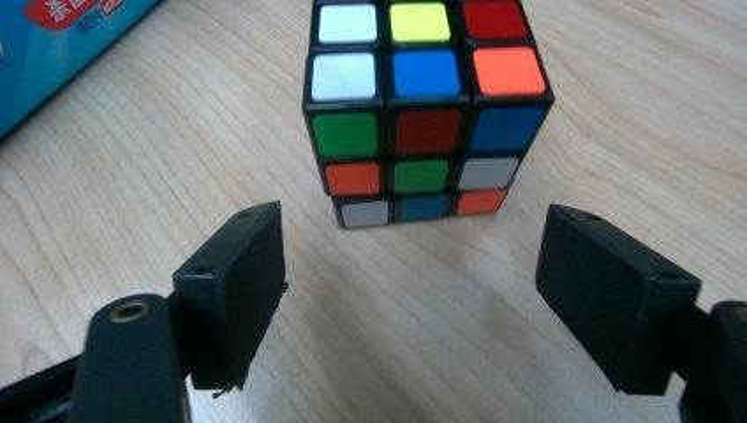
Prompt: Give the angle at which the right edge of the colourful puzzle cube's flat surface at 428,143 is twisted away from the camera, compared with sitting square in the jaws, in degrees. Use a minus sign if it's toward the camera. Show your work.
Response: Normal (right, down, forward): [0.05, 0.86, -0.51]
Line between the fingertips: [1.00, 0.01, 0.01]
Result: 3

